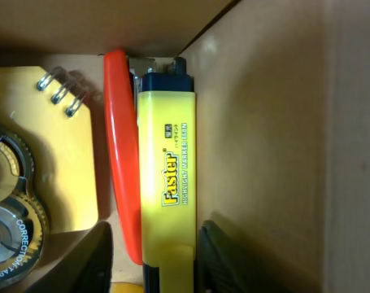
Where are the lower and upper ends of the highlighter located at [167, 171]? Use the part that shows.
[170, 292] and [164, 58]
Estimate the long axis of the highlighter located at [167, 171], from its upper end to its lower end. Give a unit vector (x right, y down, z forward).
x=0.02, y=1.00, z=0.05
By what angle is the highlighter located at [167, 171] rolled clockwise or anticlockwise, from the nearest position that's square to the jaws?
Anticlockwise by 2°
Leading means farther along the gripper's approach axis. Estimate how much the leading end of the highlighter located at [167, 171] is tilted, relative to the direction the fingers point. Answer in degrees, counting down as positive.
-68
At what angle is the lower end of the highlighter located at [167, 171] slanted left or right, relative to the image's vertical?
Right by 1°
